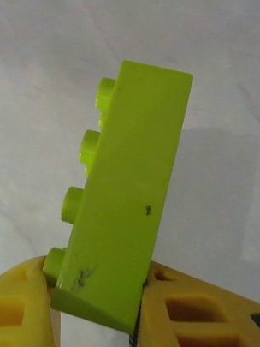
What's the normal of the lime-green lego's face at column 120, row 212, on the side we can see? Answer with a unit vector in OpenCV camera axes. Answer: [0.04, -0.15, -0.99]
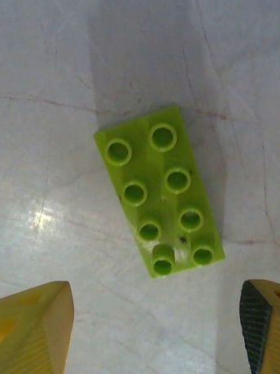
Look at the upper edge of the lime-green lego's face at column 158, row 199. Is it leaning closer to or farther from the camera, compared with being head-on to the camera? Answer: closer to the camera
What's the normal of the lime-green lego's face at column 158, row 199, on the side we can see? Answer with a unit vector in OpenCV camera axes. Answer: [-0.03, 0.35, -0.93]
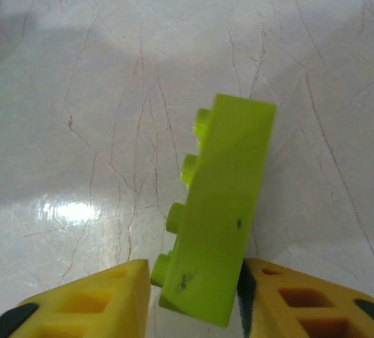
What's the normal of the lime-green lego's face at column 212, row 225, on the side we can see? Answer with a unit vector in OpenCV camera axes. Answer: [-0.05, -0.10, -0.99]
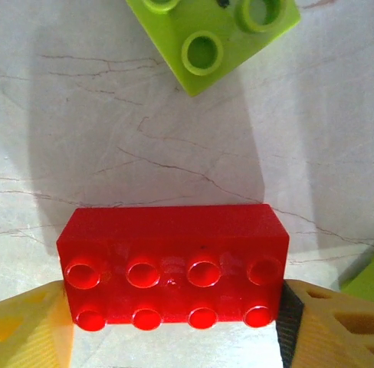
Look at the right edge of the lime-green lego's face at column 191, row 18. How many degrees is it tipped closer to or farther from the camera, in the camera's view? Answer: 3° farther from the camera
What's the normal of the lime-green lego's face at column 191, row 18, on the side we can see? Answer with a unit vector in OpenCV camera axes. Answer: [0.04, 0.41, -0.91]
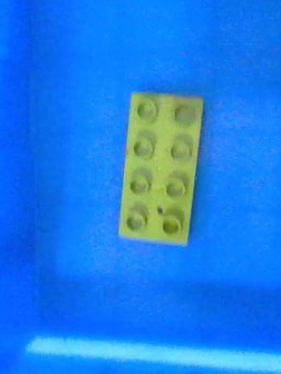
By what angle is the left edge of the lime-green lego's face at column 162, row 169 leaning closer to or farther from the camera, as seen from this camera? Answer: 2° farther from the camera
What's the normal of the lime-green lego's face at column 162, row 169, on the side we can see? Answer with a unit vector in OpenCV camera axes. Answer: [-0.09, 0.01, -1.00]
